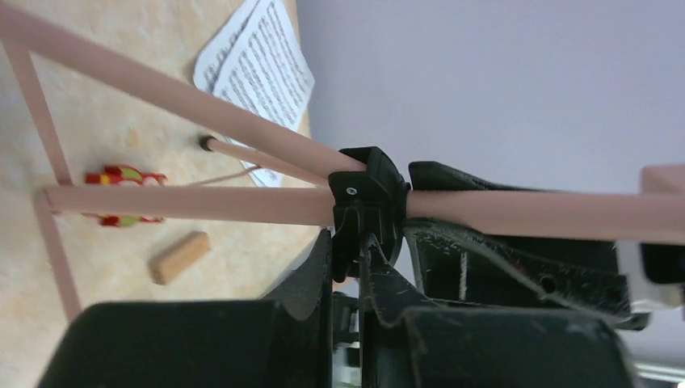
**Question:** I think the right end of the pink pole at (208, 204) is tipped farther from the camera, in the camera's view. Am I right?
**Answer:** No.

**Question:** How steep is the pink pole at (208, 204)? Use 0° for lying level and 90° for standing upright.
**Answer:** 89 degrees.

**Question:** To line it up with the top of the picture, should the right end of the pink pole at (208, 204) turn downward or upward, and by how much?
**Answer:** Turn it 2 degrees up.

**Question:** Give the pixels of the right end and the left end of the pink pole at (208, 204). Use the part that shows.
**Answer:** (333, 208) and (44, 198)

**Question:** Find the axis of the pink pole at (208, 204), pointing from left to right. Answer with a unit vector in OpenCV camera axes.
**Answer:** (0.95, 0.02, -0.33)

